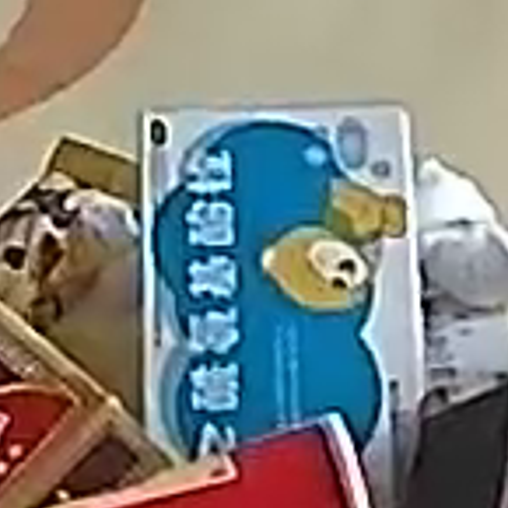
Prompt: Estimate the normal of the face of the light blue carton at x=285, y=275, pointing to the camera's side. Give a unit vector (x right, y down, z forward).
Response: [0.03, -0.40, -0.91]

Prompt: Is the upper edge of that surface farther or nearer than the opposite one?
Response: farther

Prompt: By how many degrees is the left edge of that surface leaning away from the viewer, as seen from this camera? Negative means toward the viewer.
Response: -3

